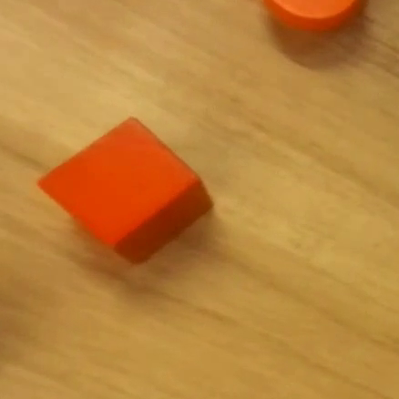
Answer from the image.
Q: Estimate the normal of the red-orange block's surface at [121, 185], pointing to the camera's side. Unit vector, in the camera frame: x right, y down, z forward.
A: (-0.14, -0.25, -0.96)
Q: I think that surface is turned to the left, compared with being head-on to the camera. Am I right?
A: Yes
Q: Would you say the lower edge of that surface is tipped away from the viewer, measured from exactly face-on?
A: No
